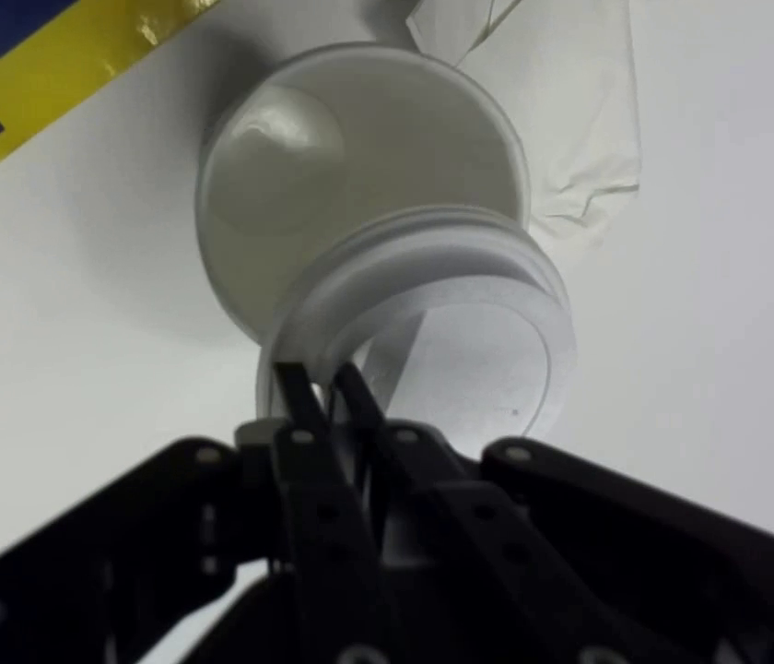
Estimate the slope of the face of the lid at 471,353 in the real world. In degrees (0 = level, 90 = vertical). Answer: 6°
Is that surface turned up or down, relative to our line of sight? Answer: down
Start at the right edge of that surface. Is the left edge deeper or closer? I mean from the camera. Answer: closer
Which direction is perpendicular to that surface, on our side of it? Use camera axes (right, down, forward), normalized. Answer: x=0.39, y=0.39, z=-0.83
